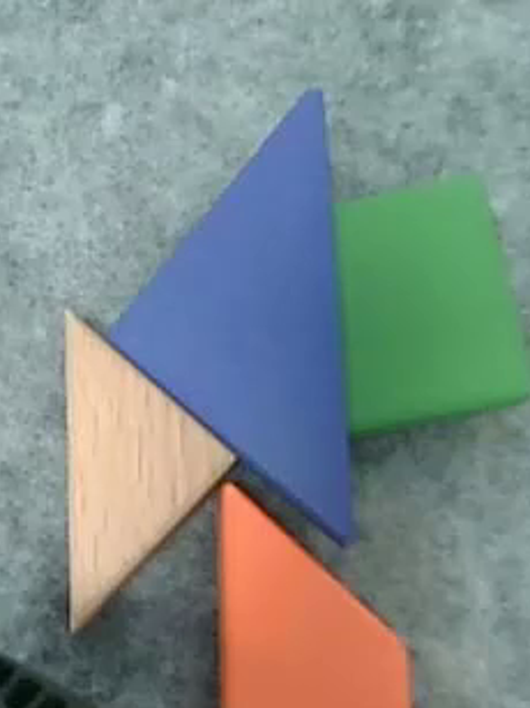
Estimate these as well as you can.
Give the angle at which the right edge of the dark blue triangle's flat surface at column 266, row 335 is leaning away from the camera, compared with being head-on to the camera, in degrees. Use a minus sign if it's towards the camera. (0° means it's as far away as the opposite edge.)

5

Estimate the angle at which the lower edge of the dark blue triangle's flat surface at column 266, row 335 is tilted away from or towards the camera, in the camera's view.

12 degrees towards.

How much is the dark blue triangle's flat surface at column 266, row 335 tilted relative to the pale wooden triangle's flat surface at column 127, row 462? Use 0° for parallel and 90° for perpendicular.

11 degrees.

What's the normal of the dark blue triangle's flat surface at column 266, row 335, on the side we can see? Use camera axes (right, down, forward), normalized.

[0.08, -0.19, -0.98]

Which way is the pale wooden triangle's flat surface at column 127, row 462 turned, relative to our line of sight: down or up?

Up.

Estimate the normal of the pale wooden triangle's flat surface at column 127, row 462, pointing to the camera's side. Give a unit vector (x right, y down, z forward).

[0.23, -0.31, -0.92]

